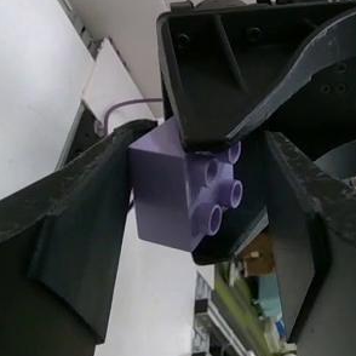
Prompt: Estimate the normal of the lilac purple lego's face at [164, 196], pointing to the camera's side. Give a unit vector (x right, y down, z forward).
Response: x=-0.49, y=0.40, z=-0.77

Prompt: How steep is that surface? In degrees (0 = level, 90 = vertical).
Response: 74°

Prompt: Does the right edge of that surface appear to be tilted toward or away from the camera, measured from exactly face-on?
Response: toward

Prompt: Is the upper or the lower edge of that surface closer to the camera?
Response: upper

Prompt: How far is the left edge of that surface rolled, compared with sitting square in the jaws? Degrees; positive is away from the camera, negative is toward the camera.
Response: 25

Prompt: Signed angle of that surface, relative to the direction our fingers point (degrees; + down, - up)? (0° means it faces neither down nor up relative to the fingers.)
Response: -35

